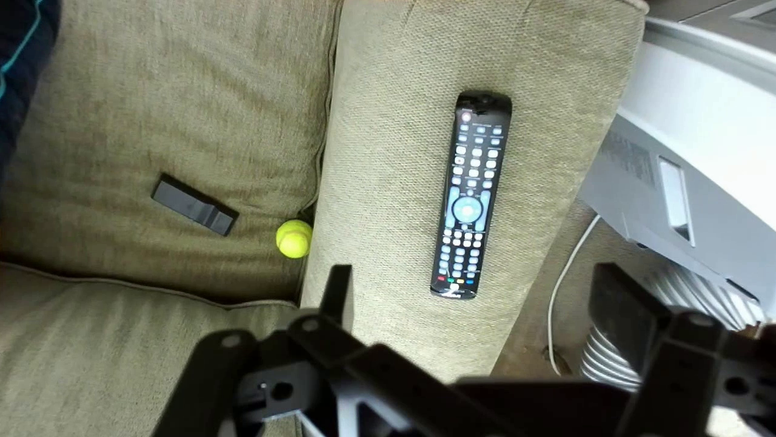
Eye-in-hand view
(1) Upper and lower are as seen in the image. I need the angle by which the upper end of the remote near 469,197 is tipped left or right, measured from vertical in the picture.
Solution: 11 deg right
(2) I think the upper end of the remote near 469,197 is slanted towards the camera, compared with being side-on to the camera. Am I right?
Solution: yep
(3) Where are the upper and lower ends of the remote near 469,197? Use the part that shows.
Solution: 489,92 and 449,298
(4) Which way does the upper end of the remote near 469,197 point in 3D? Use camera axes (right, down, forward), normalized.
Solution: x=0.10, y=-0.90, z=-0.41
